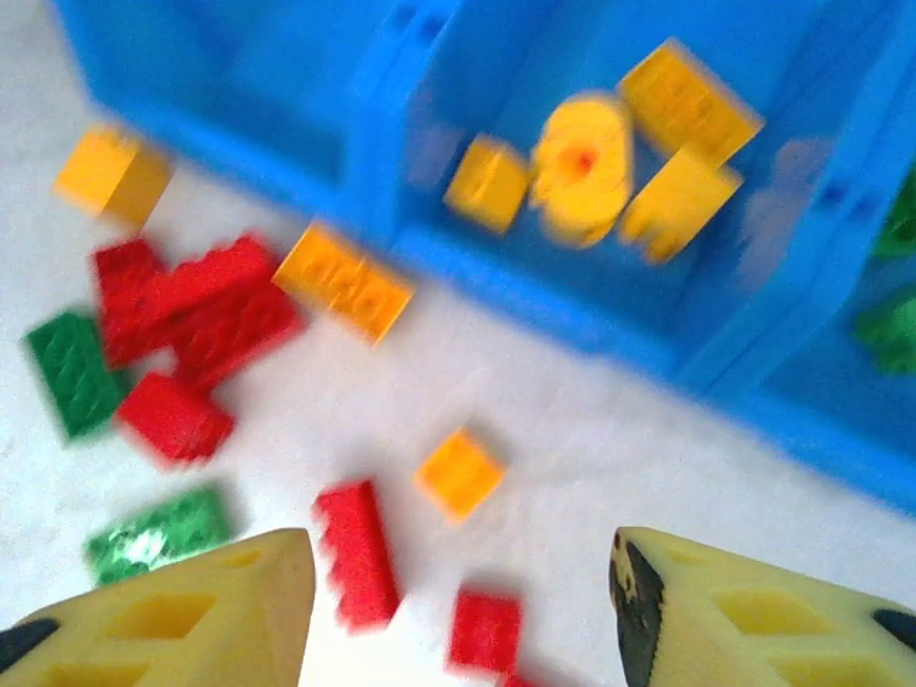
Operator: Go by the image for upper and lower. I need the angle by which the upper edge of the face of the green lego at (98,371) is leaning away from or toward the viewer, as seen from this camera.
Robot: Away from the viewer by 5°
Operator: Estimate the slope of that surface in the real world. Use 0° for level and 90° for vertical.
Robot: 2°
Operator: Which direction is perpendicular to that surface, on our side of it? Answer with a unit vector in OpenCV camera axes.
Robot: [-0.03, -0.12, -0.99]
